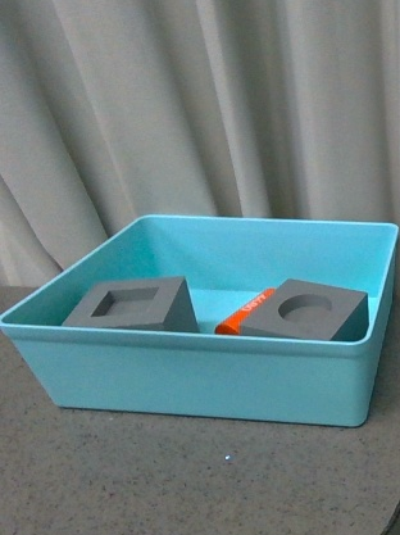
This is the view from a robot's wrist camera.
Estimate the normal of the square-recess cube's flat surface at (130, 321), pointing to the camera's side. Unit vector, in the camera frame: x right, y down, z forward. (-0.18, -0.89, -0.42)
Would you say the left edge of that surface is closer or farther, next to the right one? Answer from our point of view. farther
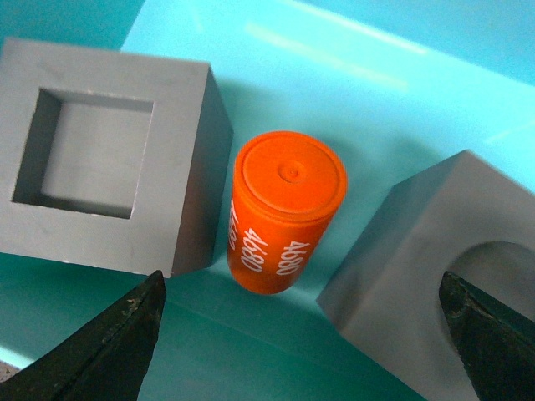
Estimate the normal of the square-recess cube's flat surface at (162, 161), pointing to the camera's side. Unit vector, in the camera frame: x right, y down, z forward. (-0.01, -0.14, -0.99)
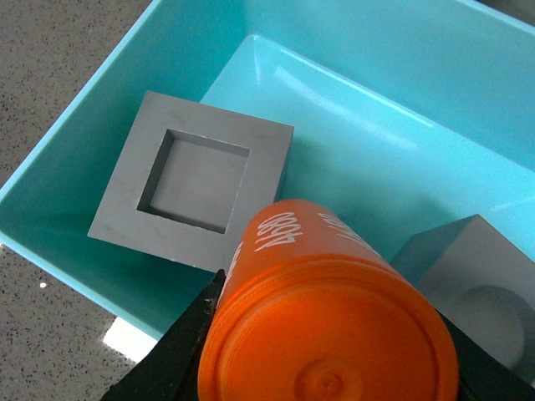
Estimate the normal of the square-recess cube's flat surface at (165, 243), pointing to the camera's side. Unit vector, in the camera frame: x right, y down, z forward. (0.01, -0.25, -0.97)
